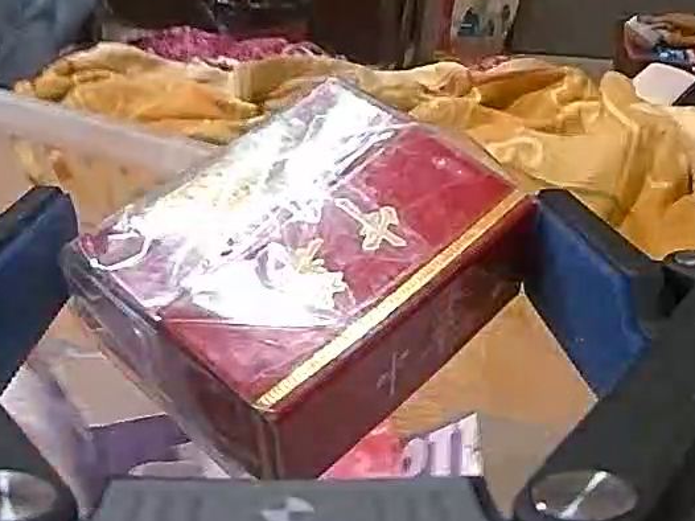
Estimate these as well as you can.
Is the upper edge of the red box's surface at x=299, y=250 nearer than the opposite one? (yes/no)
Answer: No
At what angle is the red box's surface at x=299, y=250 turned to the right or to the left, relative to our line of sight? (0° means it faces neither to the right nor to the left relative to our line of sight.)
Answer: 7° left
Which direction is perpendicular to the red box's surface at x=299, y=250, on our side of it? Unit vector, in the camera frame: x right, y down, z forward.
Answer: (-0.07, -0.58, -0.81)
